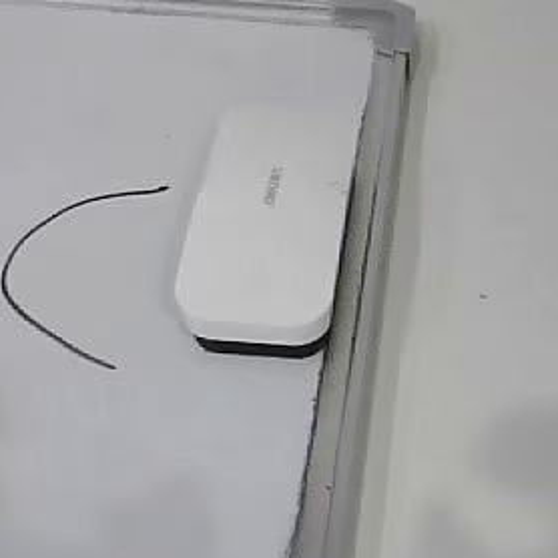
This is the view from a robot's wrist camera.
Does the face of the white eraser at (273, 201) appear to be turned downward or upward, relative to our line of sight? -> Upward
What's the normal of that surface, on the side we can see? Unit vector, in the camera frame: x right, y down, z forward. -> [-0.04, -0.69, -0.72]
